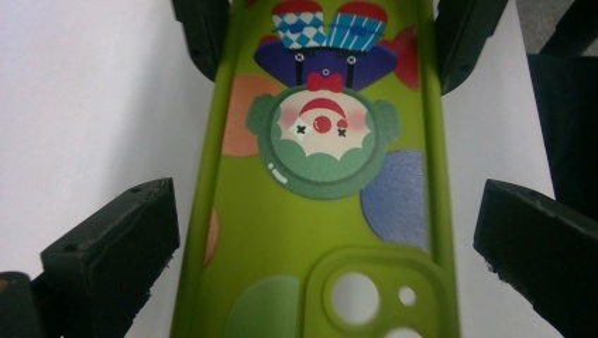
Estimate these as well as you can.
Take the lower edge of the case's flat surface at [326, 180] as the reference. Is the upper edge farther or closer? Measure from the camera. farther
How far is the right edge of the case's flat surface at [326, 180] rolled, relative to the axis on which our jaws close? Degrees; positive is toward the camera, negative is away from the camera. 1
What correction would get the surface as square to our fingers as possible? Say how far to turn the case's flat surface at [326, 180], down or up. turn it 36° down
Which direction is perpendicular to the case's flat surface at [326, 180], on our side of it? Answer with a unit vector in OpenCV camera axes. (-0.01, -0.30, -0.95)
